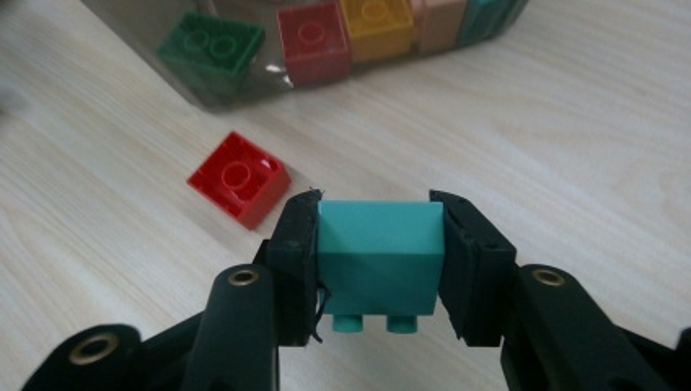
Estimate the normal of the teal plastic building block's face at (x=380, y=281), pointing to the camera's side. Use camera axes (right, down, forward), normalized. [-0.02, 0.42, -0.91]
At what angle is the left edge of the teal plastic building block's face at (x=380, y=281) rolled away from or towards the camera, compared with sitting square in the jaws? away by 2 degrees
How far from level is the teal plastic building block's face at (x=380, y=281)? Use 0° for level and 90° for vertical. 46 degrees
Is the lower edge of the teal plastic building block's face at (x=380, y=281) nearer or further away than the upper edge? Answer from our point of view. further away
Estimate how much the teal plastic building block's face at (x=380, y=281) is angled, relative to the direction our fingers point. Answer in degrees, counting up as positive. -7
